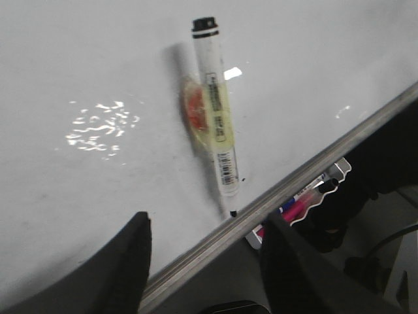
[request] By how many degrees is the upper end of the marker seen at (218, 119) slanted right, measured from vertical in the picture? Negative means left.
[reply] -8
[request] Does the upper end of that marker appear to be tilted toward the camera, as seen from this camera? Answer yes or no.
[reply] yes
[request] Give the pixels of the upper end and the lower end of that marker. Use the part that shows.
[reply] (204, 17) and (232, 216)
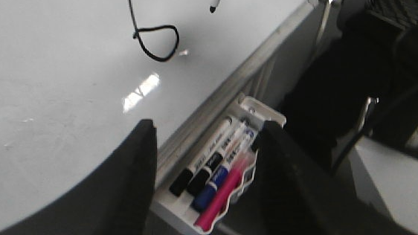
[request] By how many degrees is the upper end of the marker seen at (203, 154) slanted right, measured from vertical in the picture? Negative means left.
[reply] 38
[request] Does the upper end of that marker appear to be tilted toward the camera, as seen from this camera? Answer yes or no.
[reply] no
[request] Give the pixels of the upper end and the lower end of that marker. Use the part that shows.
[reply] (231, 118) and (172, 193)
